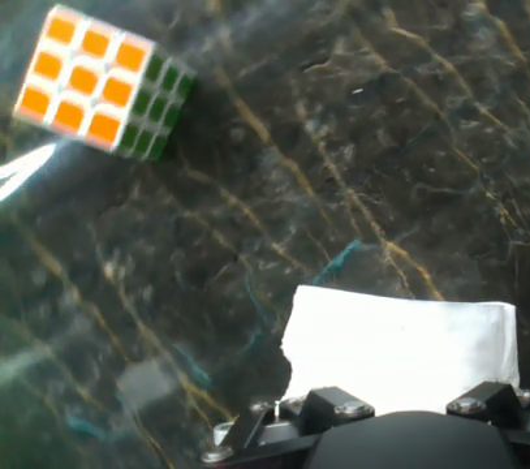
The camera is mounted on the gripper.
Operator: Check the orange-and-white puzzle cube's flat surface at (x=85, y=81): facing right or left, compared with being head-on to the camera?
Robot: left
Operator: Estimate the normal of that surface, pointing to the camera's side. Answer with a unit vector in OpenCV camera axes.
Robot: (-0.24, 0.05, -0.97)
